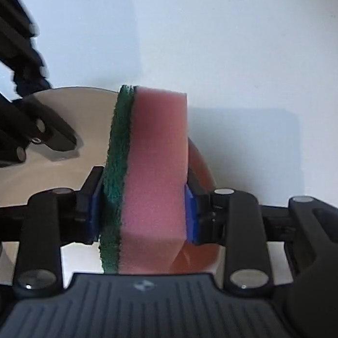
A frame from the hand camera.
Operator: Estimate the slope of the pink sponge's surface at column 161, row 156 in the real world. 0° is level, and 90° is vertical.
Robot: 8 degrees
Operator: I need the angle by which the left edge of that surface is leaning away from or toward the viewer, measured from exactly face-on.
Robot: 7 degrees toward the viewer
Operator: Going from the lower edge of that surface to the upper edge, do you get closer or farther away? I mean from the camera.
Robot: farther away
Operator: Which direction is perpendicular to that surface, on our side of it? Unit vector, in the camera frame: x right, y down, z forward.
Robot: (0.13, -0.38, -0.92)
